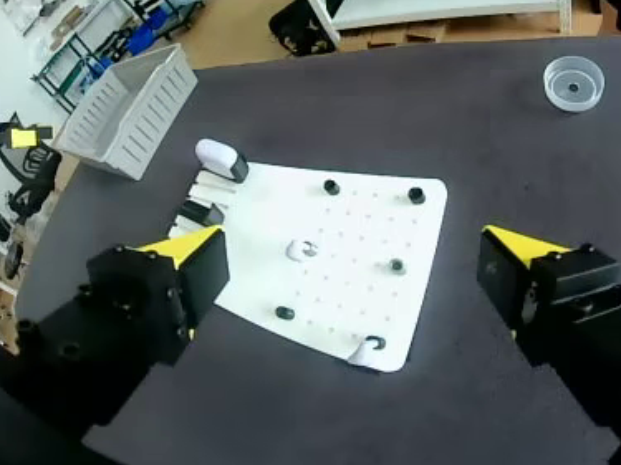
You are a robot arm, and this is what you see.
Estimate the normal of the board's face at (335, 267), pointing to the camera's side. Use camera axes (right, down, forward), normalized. (-0.47, -0.36, -0.81)
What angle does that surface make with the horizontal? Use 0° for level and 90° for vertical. 0 degrees
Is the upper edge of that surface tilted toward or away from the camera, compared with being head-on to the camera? away
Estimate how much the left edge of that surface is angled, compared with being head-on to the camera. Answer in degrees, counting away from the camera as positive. 26
